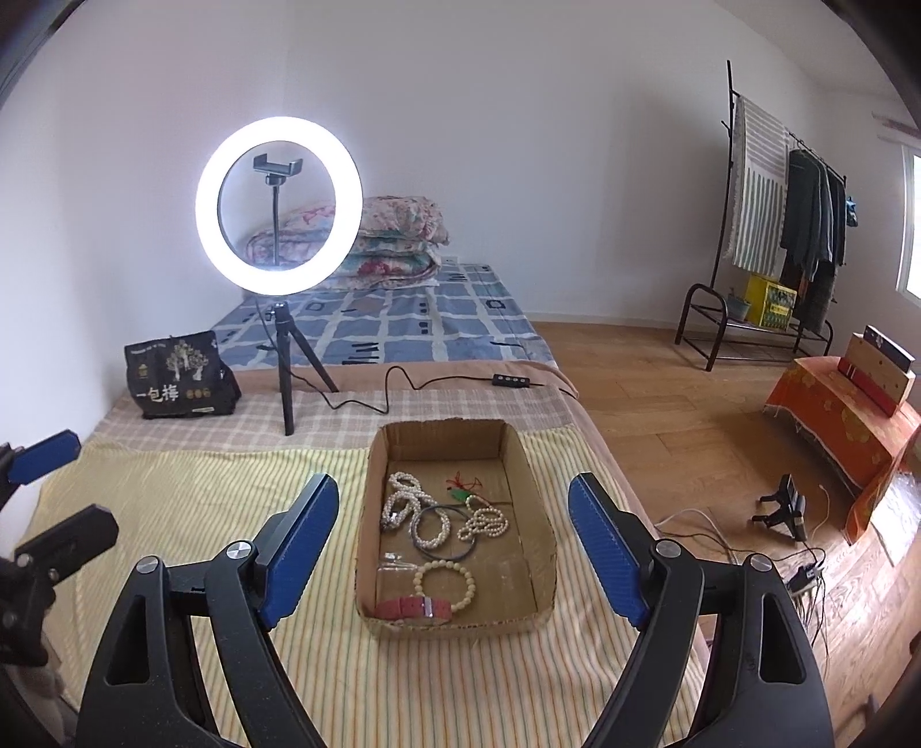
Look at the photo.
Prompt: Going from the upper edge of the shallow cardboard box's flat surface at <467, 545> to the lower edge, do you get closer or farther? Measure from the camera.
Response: Closer

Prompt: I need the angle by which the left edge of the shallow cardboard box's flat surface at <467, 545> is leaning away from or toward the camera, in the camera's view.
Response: 2 degrees toward

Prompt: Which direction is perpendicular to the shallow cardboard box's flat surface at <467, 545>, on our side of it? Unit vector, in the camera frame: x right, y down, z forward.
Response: x=0.01, y=-0.86, z=-0.50

